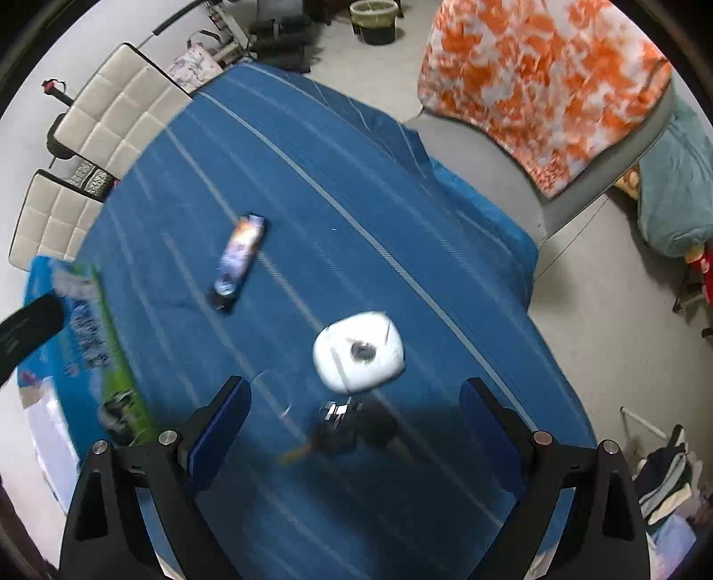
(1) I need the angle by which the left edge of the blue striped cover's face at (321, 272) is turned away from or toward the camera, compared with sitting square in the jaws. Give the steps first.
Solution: Normal (right, down, forward): (-0.17, -0.13, -0.98)
Line between the fingertips: (1.00, 0.00, 0.01)
Result: away from the camera by 10 degrees
